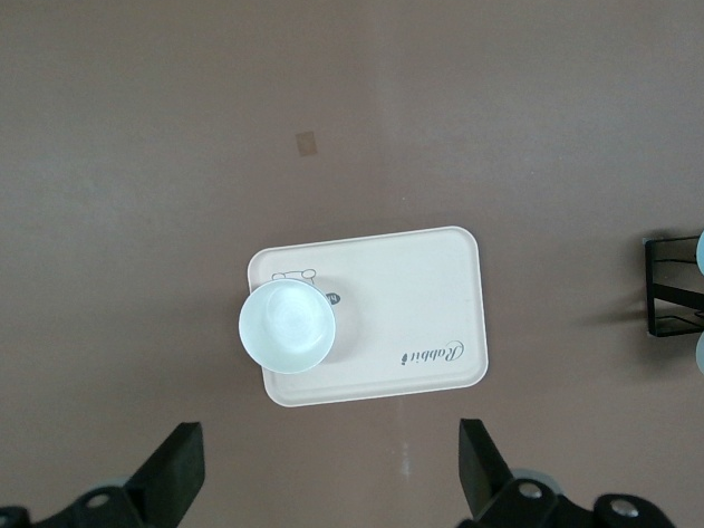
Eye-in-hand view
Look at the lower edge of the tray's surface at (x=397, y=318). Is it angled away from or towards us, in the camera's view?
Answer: away
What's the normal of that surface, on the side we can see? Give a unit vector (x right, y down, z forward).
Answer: x=-0.03, y=0.11, z=-0.99
